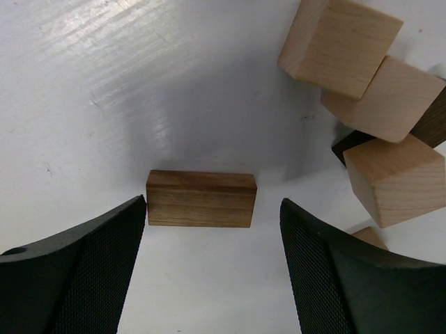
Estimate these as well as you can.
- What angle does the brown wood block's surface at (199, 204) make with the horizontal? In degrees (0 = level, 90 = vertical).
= 1°
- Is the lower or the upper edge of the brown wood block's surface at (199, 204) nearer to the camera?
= Upper
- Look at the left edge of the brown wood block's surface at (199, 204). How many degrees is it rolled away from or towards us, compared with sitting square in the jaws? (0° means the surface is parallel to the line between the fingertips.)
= Towards by 4°
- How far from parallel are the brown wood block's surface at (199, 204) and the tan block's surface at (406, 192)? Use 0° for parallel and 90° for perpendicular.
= 1°
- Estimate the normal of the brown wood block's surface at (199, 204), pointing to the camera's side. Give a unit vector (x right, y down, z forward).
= [0.06, 0.52, -0.85]
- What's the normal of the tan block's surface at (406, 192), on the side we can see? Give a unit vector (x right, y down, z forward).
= [0.06, 0.52, -0.85]
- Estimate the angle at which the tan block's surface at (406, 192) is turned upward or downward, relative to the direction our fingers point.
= Up by 19°
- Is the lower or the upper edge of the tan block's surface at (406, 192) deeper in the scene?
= Lower
